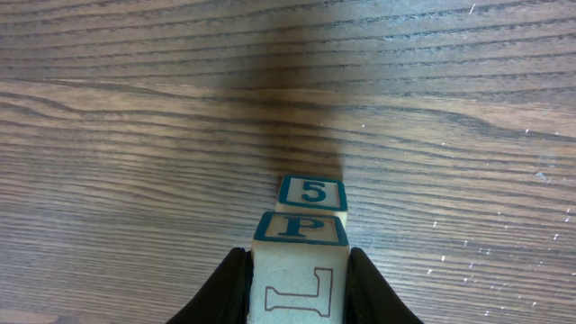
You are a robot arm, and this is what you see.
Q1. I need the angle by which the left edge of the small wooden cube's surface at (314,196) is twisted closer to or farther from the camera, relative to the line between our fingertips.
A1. 5 degrees closer to the camera.

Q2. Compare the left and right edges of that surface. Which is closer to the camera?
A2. The left edge.

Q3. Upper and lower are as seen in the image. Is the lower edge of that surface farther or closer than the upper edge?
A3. Closer.

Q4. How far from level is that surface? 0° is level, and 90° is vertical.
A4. 88 degrees.

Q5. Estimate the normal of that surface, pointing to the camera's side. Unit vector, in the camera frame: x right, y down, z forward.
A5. [0.10, -0.91, -0.41]

